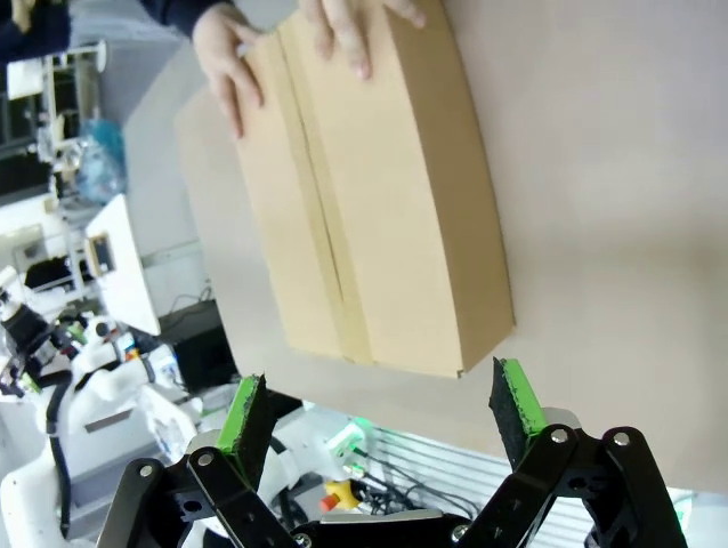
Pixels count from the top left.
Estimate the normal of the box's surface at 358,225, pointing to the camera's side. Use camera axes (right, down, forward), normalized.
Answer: [-0.68, 0.27, -0.68]
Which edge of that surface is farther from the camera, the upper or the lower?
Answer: lower
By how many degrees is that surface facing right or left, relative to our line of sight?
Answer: 44° left
